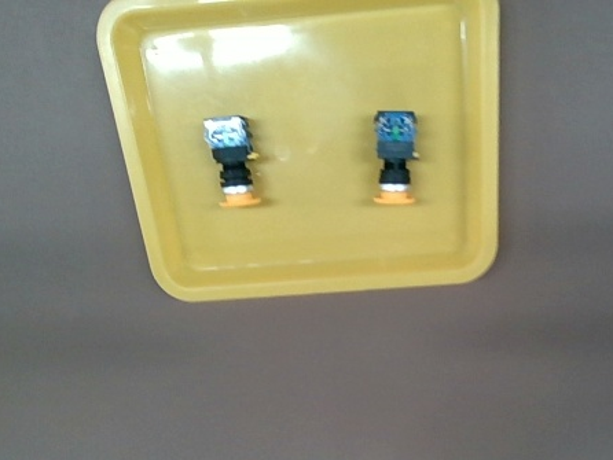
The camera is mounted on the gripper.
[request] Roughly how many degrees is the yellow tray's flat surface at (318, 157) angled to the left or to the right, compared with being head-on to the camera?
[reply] Left by 7°.
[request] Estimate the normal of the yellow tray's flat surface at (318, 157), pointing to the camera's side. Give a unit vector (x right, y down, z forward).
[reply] [-0.14, 0.20, -0.97]
